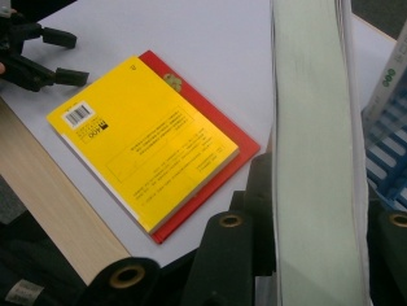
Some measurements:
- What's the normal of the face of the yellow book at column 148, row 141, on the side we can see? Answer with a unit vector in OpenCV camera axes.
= [-0.22, -0.38, -0.90]
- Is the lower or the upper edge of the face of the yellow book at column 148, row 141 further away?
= The upper edge.
